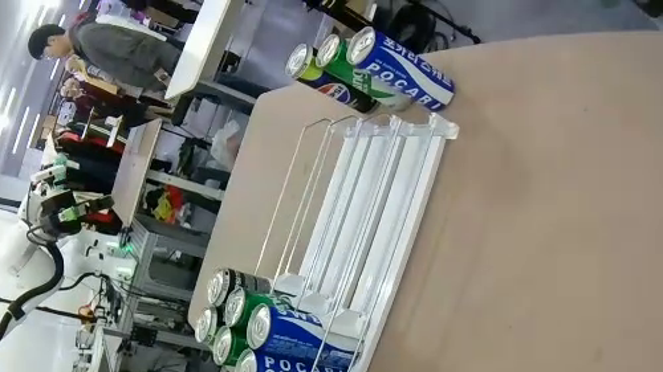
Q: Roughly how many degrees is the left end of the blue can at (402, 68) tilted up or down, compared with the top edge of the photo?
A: Up by 32°
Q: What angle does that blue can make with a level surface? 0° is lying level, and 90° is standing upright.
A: 88°
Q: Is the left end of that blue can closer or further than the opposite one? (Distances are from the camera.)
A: Closer
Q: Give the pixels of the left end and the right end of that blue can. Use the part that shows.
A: (351, 39) and (450, 101)
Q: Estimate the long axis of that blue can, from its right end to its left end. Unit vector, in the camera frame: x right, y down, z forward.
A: (-0.81, -0.35, -0.47)
